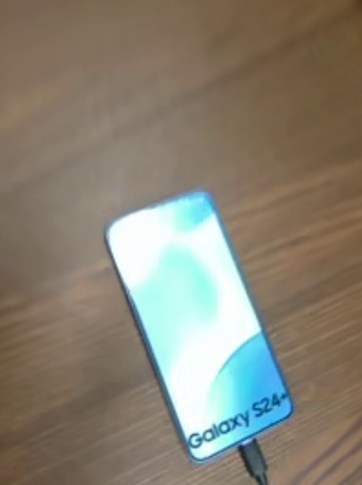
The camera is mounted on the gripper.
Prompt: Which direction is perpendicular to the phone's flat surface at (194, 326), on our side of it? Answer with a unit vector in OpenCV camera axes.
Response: x=0.20, y=-0.06, z=-0.98

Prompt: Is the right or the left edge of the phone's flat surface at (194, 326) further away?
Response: Right.

